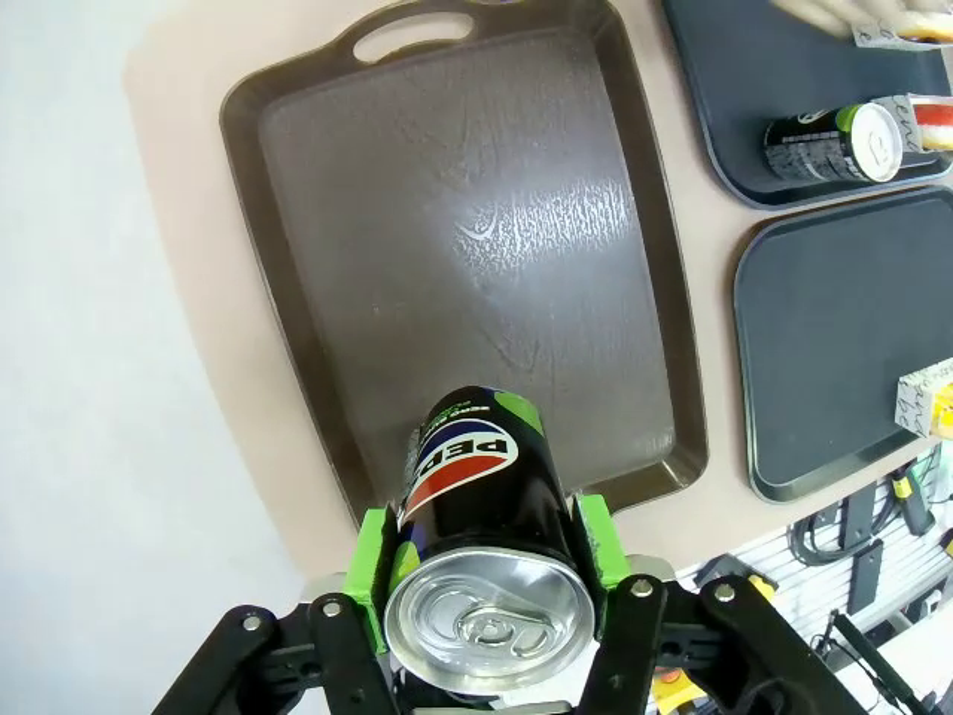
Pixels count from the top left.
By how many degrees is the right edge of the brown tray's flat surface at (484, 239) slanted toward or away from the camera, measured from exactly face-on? Away by 5 degrees.
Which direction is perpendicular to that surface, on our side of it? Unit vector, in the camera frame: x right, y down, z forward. x=0.07, y=0.26, z=-0.96
